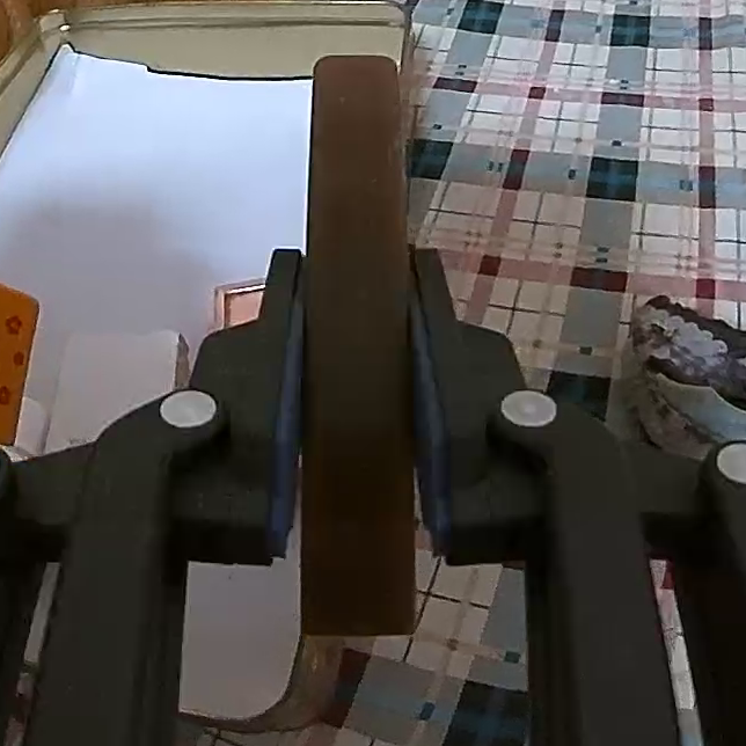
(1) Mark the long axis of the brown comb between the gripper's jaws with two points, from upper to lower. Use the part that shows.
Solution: (358, 56) and (357, 644)
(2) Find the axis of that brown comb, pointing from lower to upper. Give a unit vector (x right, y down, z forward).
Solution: [-0.01, -0.98, 0.19]
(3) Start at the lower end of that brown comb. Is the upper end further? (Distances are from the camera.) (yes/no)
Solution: yes
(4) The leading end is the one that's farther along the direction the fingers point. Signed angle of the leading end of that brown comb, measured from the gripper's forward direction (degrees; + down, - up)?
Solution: -41
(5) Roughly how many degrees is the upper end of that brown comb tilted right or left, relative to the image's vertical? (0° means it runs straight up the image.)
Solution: 0°
